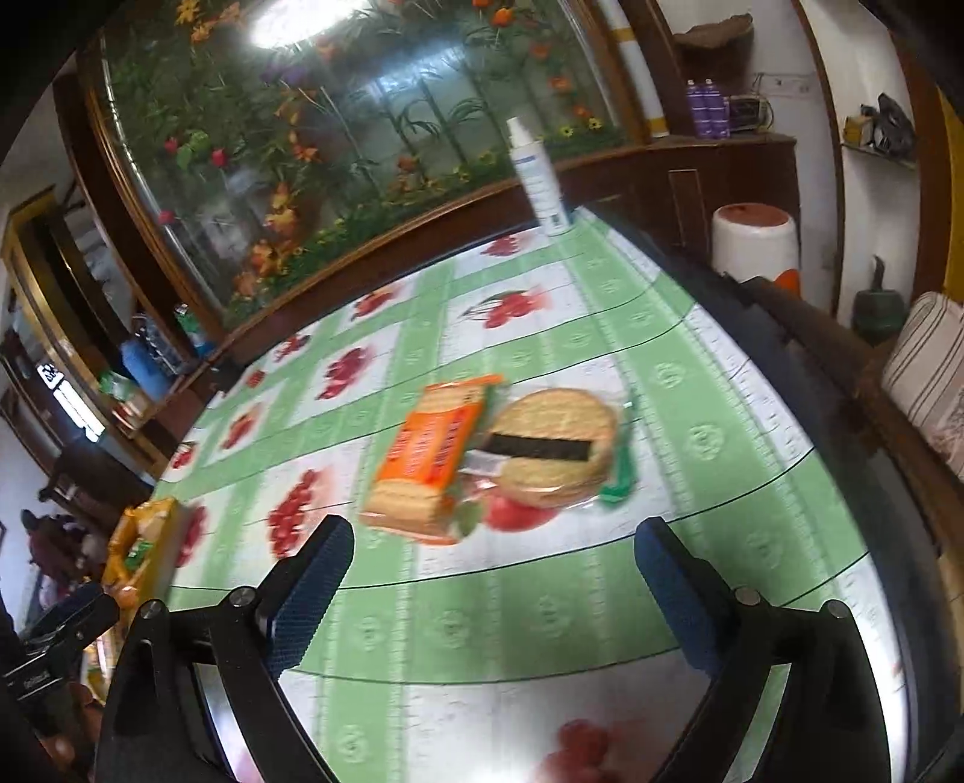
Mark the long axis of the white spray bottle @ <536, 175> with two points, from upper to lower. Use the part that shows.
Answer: <511, 117> and <559, 234>
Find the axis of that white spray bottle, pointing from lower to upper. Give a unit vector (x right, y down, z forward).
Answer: [-0.40, -0.73, -0.55]
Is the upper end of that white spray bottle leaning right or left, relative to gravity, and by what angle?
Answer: Left by 1 degree
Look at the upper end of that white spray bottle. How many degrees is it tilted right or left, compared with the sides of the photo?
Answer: Left by 22 degrees
